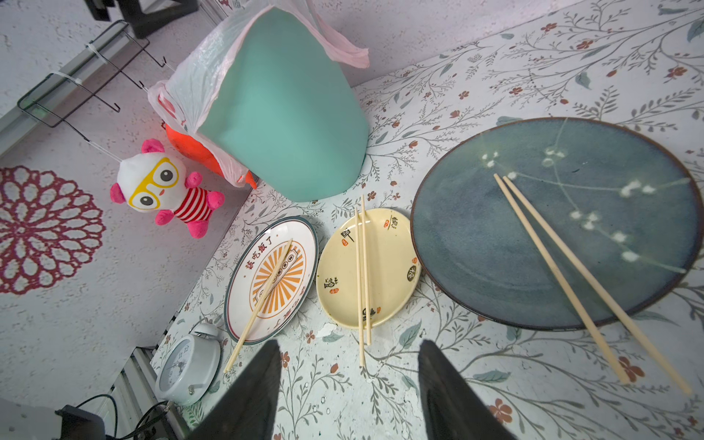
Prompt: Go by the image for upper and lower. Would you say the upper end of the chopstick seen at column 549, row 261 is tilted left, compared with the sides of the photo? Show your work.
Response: Ends: upper column 494, row 174; lower column 627, row 383
Result: Yes.

